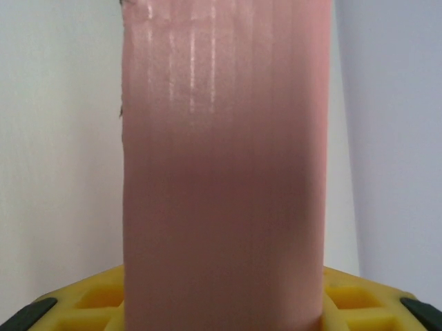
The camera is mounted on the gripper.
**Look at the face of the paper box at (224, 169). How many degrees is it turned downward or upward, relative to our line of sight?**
down by 4°

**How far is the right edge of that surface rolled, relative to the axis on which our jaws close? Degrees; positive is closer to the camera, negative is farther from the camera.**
-2

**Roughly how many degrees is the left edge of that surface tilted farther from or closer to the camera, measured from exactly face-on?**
closer by 2°

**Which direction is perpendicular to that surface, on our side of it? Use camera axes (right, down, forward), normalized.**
(0.02, 0.05, -1.00)

